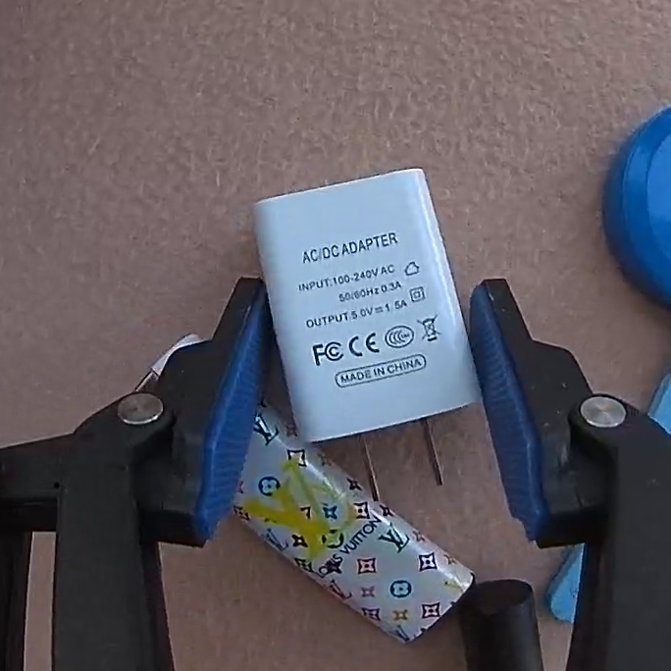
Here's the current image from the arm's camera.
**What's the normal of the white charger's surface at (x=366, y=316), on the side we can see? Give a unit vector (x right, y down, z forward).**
x=-0.06, y=-0.05, z=-1.00

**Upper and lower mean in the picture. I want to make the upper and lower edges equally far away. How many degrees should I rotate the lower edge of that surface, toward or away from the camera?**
turn it 5° away from the camera

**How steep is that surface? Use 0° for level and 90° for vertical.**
4°

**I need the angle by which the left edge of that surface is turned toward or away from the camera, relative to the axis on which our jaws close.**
0°

